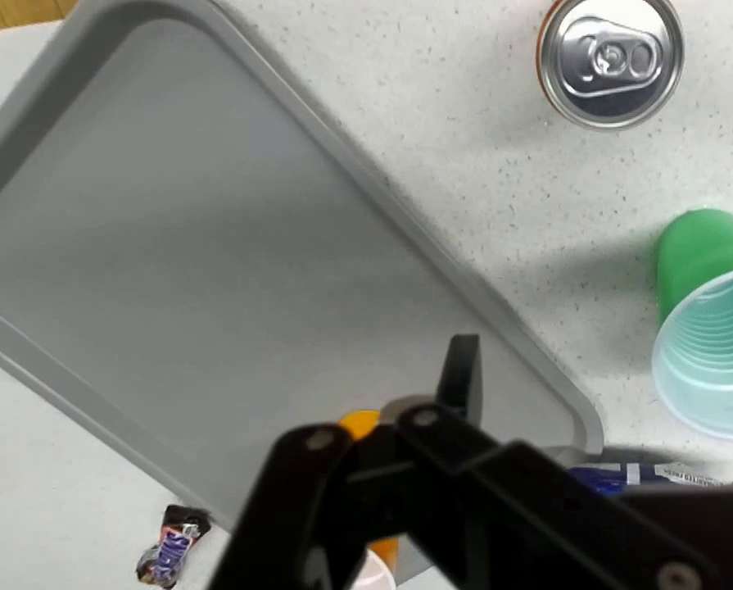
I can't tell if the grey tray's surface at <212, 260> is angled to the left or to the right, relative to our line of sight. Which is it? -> left
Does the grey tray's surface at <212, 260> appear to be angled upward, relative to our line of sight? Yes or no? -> no
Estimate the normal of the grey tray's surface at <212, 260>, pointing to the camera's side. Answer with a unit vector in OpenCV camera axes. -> [-0.28, 0.46, -0.84]
